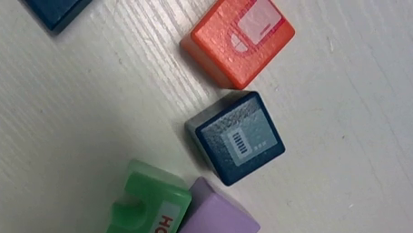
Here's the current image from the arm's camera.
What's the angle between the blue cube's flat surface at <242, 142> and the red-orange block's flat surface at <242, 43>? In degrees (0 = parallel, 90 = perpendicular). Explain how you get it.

Normal (right, down, forward): [0.18, 0.09, -0.98]
Other normal: [0.20, 0.09, -0.98]
Result: 1°

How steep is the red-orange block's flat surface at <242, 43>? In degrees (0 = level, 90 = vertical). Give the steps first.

Normal (right, down, forward): [0.20, 0.09, -0.98]
Up: [0.20, 0.09, -0.98]
Result: 0°

